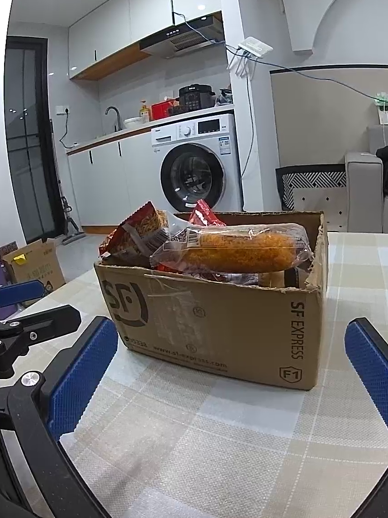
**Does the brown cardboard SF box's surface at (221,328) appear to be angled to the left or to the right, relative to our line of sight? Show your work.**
Normal (right, down, forward): x=-0.46, y=0.47, z=-0.76
Result: Left

